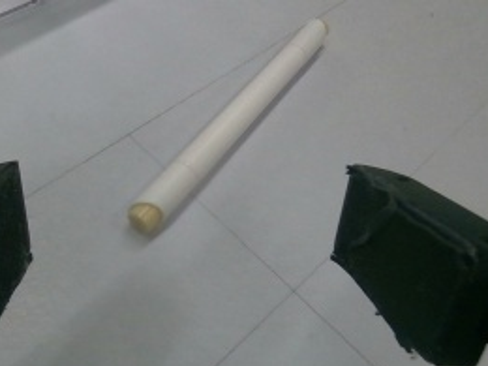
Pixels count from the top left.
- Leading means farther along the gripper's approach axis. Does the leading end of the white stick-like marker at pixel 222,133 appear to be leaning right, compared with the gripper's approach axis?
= Yes
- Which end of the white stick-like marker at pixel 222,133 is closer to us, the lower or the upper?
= The lower end
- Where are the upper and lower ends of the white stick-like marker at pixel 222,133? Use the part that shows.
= 324,23 and 136,227
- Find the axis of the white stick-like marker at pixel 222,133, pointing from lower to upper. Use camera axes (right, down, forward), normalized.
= (0.49, -0.62, 0.61)
